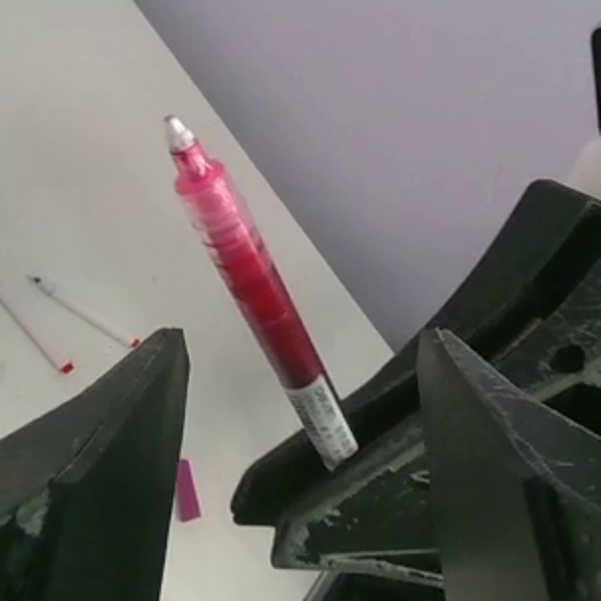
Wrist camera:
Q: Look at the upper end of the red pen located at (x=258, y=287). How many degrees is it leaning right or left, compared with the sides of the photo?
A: Left by 26 deg
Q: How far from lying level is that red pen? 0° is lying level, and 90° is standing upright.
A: 27 deg
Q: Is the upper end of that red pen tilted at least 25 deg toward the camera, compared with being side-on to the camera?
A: Yes
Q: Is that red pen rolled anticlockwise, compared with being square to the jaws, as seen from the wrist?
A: Yes
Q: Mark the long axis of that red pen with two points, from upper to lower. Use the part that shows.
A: (x=173, y=114) and (x=344, y=461)
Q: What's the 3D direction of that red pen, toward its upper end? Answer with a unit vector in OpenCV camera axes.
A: (-0.33, -0.72, -0.61)
